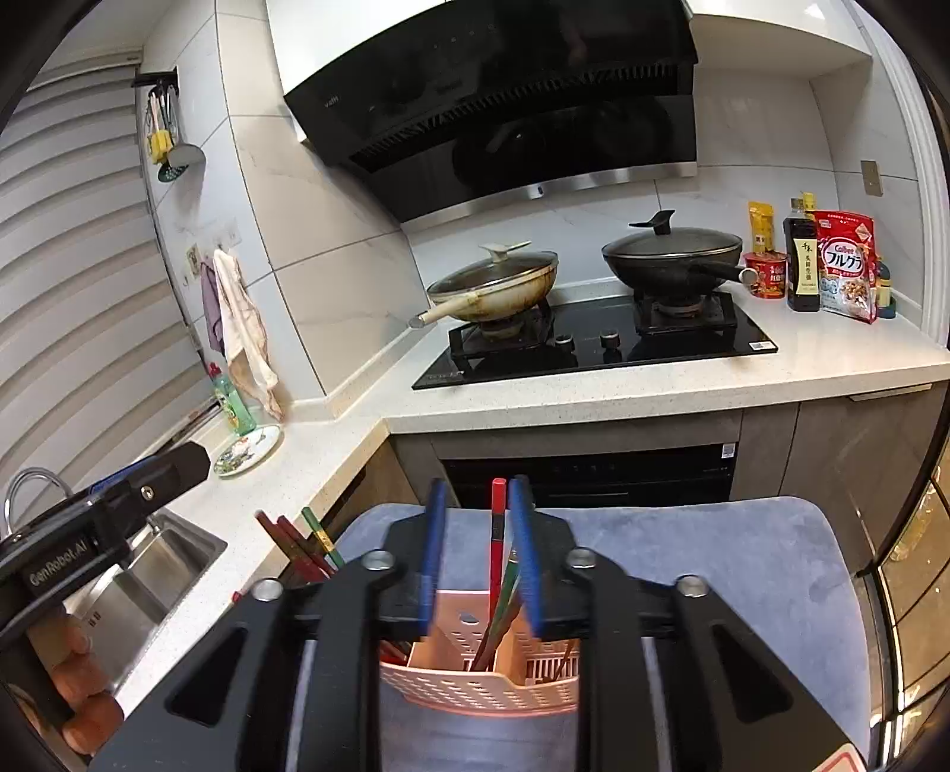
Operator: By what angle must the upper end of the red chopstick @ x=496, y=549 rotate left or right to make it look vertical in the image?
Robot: turn it left by 3 deg
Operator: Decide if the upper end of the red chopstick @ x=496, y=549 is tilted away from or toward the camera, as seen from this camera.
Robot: toward
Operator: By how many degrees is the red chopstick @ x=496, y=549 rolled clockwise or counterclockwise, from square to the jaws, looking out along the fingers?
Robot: 0 deg
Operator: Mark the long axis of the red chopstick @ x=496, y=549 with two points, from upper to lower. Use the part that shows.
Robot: x=499, y=478 and x=493, y=619
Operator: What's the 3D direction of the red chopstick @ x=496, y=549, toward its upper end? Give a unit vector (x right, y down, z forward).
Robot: x=0.01, y=-0.99, z=-0.17
